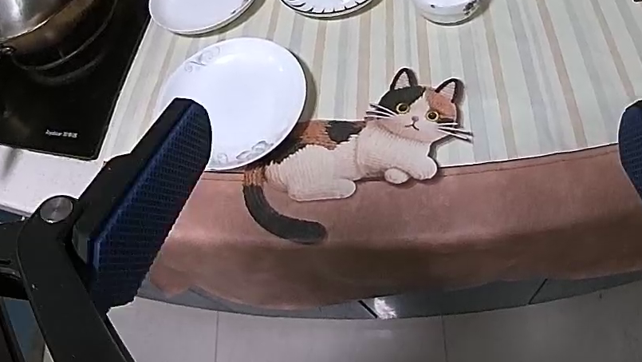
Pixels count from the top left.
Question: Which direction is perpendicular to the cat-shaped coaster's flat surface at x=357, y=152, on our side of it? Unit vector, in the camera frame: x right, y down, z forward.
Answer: [-0.22, -0.43, -0.88]

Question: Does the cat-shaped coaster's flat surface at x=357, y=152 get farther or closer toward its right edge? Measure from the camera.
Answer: Closer.

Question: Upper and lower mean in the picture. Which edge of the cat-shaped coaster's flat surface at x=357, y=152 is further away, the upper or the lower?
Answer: The upper edge.

